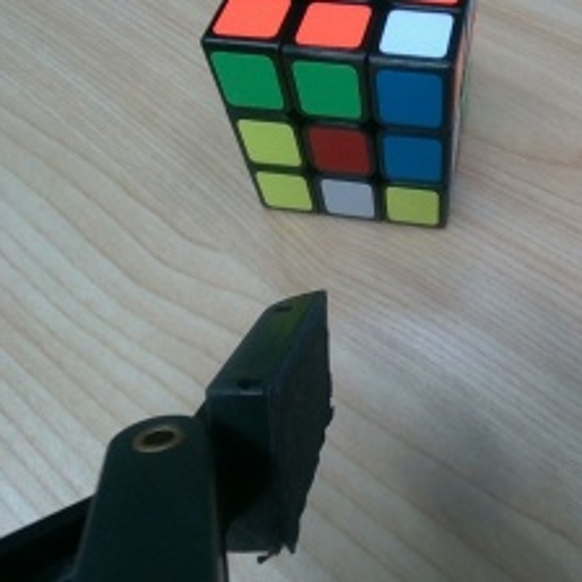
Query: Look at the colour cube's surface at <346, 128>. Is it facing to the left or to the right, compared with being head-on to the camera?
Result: left
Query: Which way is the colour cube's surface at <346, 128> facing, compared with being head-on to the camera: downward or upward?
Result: down
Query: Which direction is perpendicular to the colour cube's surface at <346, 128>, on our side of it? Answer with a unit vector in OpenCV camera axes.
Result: (-0.26, 0.85, -0.47)
